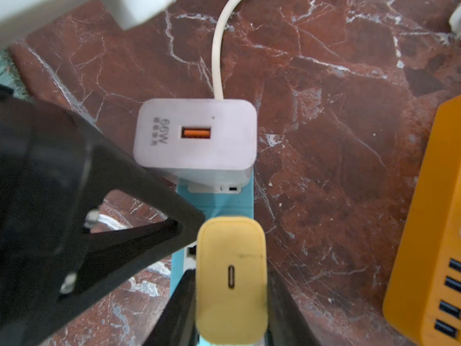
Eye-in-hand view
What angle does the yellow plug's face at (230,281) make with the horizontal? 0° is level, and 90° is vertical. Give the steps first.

Normal (right, down, forward): [-0.03, -0.14, -0.99]
Up: [-0.06, -0.14, -0.99]
Result: 1 deg

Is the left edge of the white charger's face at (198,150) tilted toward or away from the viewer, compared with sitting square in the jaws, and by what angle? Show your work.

Normal (right, down, forward): [-0.05, -0.14, -0.99]
Line between the fingertips: [1.00, 0.01, 0.00]
Result: Away by 3 deg

